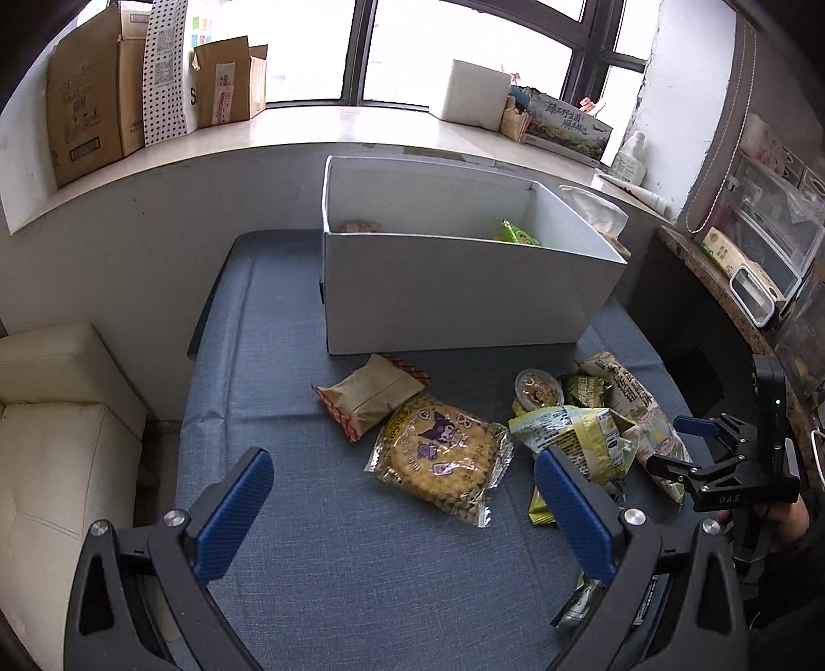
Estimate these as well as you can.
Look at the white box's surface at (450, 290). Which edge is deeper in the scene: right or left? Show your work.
Normal (right, down, forward): x=0.20, y=0.73, z=-0.65
Result: right
